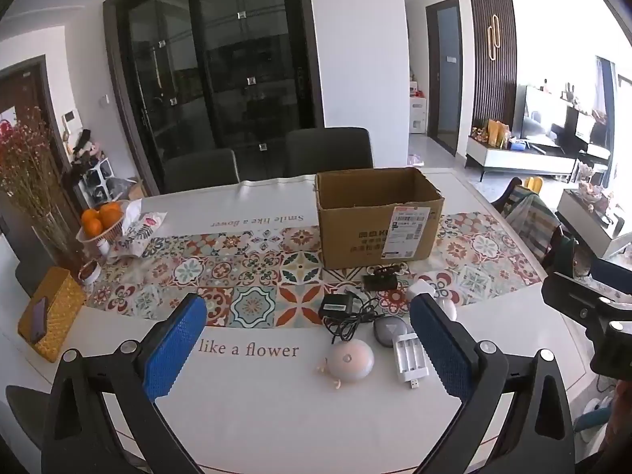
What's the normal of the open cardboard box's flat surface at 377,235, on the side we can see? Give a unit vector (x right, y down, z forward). [0.01, 0.64, -0.76]
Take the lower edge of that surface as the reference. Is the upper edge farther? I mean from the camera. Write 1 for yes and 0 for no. 0
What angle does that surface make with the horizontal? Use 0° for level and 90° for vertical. 90°.
